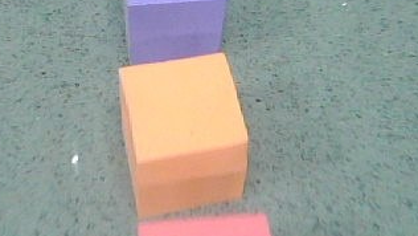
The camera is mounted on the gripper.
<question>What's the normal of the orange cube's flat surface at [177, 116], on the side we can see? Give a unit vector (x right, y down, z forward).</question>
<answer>x=0.05, y=-0.56, z=-0.82</answer>
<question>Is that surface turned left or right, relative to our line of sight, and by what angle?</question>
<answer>right by 1°</answer>
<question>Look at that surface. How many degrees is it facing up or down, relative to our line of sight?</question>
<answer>up by 34°</answer>
